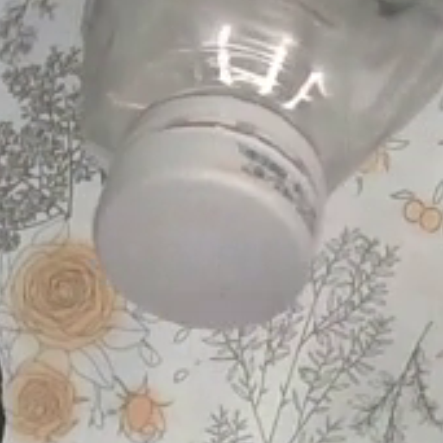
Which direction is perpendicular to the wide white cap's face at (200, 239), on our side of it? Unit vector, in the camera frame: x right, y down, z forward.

[-0.18, 0.61, -0.77]

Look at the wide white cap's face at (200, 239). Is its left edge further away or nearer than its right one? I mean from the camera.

Further away

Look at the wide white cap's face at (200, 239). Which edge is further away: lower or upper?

Lower

